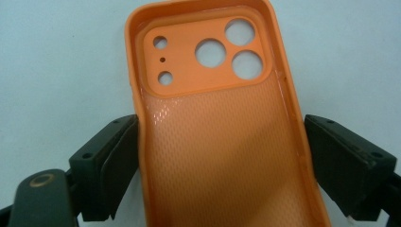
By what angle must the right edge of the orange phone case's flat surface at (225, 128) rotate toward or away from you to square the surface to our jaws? 0 degrees.
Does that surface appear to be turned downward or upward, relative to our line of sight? Up.
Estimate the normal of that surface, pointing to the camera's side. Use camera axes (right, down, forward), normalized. x=0.00, y=-0.21, z=-0.98
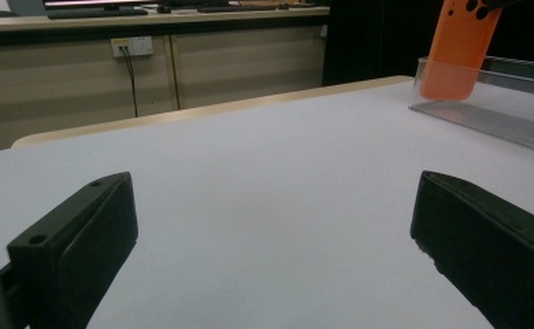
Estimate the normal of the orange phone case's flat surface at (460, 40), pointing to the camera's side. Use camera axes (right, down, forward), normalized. x=-0.16, y=0.35, z=-0.92
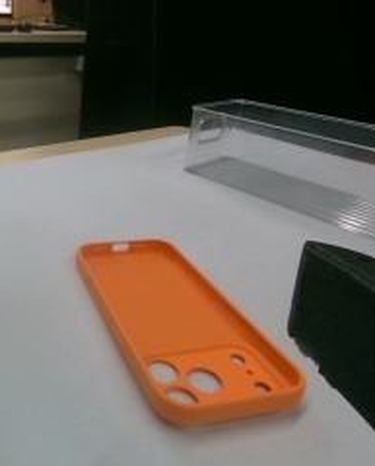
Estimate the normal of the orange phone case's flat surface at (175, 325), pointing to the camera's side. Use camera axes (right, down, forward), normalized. x=0.18, y=-0.87, z=-0.46
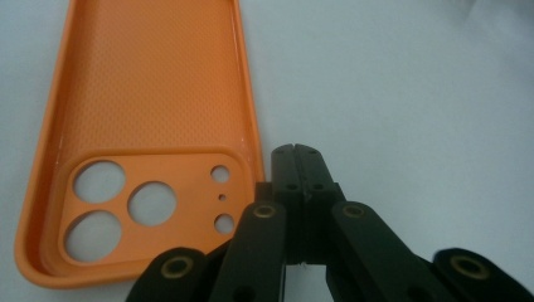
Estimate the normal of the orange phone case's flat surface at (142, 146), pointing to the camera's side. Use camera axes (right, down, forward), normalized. x=0.26, y=-0.39, z=-0.88
